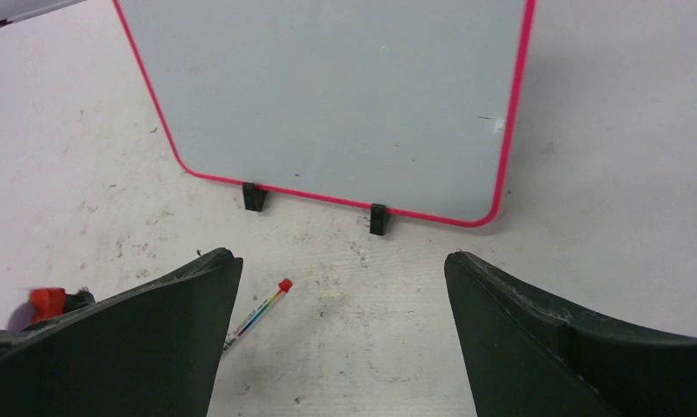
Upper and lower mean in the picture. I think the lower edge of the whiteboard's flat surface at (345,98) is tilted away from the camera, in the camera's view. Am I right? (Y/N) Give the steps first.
Normal (right, down, forward): (-0.39, 0.56, -0.73)
Result: Y
